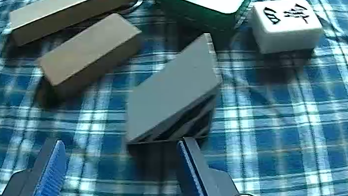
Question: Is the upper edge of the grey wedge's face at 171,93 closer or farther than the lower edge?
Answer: farther

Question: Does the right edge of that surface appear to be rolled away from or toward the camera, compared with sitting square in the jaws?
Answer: toward

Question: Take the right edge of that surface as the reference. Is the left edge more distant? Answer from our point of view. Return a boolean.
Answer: true

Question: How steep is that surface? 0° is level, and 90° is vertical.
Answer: 41 degrees

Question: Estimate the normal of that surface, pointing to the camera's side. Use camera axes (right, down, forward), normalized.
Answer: x=-0.68, y=-0.36, z=-0.63

